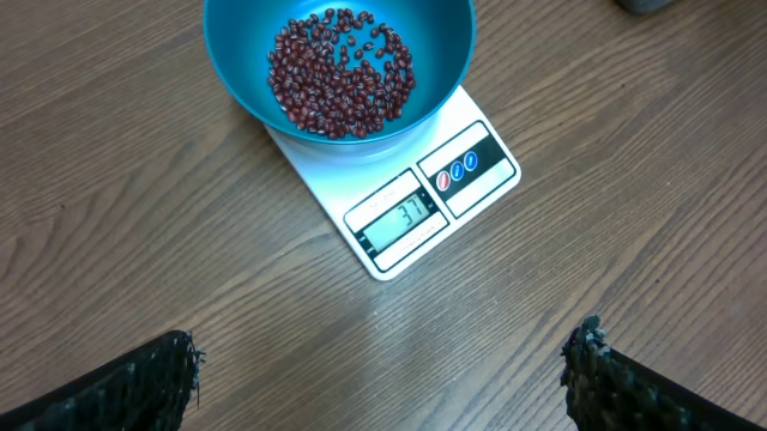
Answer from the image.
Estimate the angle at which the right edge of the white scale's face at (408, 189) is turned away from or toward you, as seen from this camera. 12 degrees away from me
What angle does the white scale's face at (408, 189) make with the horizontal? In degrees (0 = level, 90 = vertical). 7 degrees
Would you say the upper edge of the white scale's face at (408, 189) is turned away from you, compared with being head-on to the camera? yes
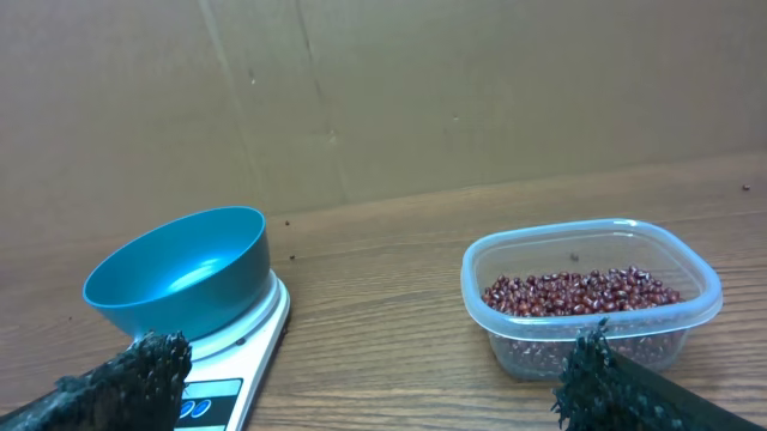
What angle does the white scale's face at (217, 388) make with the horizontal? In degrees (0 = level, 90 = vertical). 5 degrees
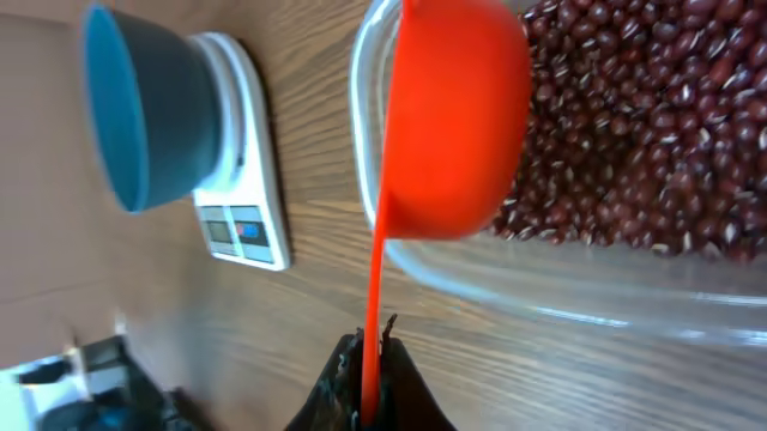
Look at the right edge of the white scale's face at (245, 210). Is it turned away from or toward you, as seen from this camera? toward me
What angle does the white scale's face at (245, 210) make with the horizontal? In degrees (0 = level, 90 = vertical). 5 degrees
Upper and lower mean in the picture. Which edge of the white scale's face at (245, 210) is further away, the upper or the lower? the lower edge
